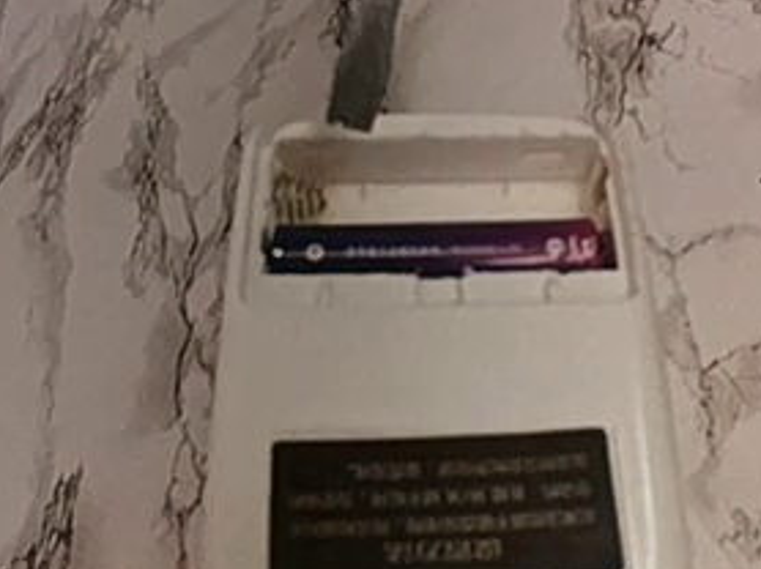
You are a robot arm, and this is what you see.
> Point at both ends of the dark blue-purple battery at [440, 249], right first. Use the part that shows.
[614, 245] and [266, 250]
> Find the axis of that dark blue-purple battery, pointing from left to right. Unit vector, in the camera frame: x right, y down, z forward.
x=1.00, y=-0.01, z=-0.03
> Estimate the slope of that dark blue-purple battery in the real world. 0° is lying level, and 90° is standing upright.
19°.
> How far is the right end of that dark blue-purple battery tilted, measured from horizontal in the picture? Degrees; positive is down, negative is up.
-1
